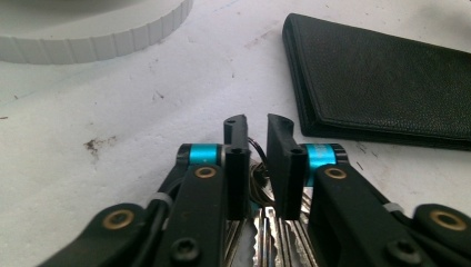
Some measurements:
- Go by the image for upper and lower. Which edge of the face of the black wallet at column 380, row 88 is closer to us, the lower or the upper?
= Lower
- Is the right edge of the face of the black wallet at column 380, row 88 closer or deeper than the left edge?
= Deeper
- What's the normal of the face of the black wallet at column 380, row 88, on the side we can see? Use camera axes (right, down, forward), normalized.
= x=0.24, y=-0.50, z=-0.83
